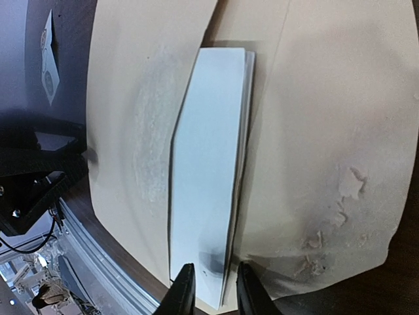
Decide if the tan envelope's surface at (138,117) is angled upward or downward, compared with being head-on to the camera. down
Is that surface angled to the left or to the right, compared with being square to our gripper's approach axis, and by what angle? left by 37 degrees
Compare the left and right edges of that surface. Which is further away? left
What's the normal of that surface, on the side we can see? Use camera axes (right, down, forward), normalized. x=-0.62, y=0.23, z=-0.75
